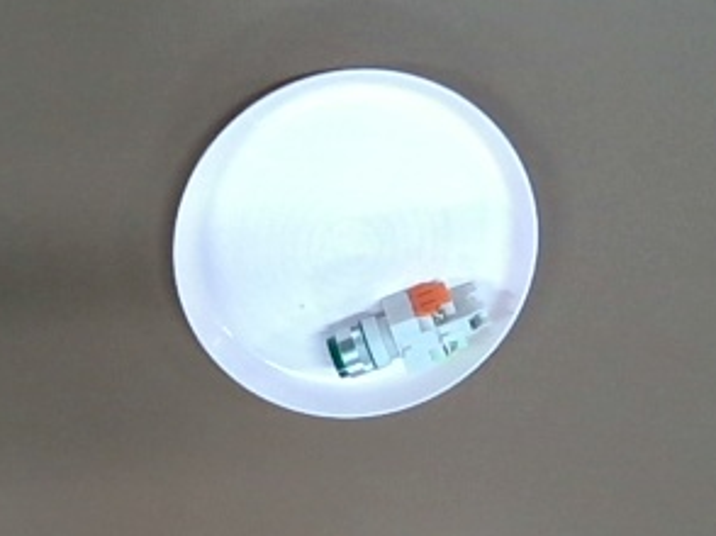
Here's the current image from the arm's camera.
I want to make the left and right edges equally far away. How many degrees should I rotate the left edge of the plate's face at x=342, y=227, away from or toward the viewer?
turn it 6 degrees away from the viewer
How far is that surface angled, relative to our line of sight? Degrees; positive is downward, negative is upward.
18
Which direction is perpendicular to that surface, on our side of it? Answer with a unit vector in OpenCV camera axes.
(0.11, 0.34, -0.93)
